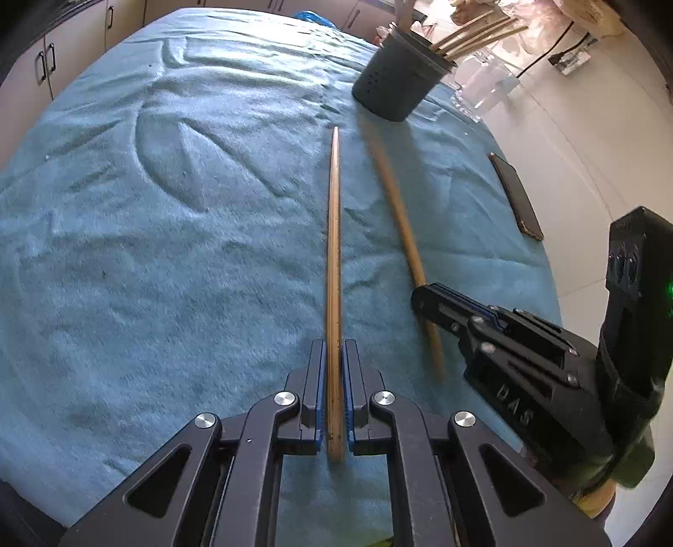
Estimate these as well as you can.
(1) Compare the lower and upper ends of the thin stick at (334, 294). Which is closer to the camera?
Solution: The lower end.
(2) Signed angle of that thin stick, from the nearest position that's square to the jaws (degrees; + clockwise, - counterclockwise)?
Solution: 0
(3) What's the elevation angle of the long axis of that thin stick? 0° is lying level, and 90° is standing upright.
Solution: 2°.
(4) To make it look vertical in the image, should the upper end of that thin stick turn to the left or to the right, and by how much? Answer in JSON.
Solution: {"turn": "none", "degrees": 0}
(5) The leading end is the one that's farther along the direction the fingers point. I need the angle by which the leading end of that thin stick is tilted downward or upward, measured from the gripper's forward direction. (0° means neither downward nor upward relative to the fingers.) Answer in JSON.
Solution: {"direction": "up", "degrees": 52}
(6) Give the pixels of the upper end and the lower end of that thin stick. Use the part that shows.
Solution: (334, 126) and (334, 461)
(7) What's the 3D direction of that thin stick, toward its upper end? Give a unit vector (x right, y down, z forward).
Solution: [0.00, -0.91, 0.41]
